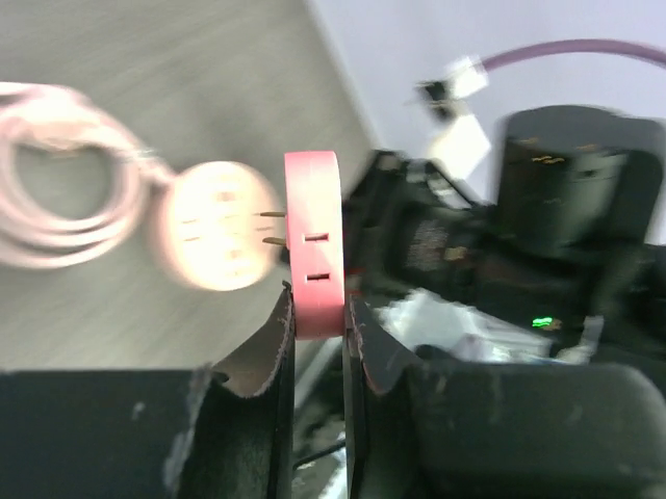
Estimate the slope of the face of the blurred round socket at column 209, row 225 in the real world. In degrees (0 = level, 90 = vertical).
6°.
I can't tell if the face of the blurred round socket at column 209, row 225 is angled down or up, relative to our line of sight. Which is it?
Up.
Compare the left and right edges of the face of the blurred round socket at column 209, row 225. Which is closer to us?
The left edge.
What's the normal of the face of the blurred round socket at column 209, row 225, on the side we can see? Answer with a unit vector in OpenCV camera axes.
[0.71, -0.13, -0.69]
